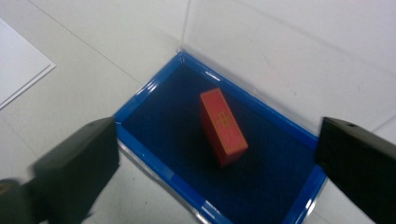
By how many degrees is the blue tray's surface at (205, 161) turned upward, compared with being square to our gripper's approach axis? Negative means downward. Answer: 42
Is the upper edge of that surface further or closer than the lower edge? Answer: Further.
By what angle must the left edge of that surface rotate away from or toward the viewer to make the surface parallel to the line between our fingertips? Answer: Turn it 2 degrees toward the viewer.
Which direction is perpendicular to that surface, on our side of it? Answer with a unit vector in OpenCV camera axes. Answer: x=-0.02, y=-0.41, z=-0.91
